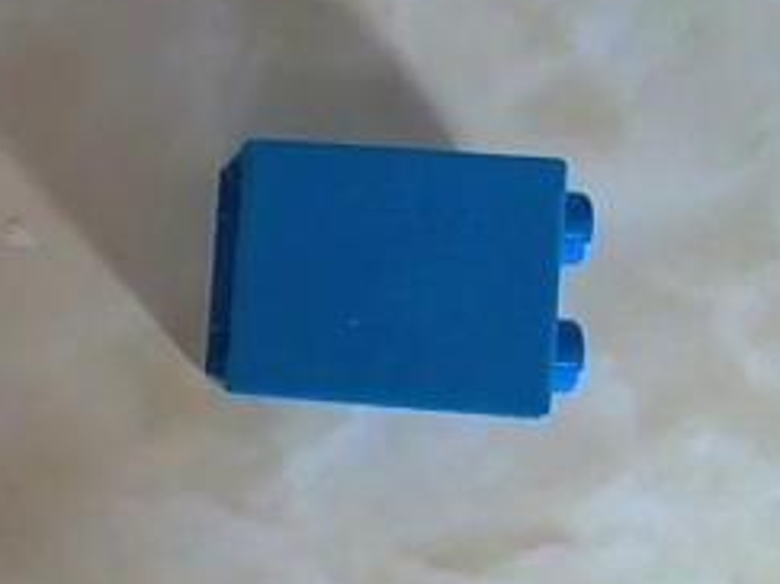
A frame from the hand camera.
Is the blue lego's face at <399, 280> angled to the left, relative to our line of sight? no
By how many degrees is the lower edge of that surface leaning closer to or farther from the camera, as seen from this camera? closer by 1°
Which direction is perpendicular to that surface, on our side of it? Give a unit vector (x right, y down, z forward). x=0.22, y=-0.01, z=-0.98
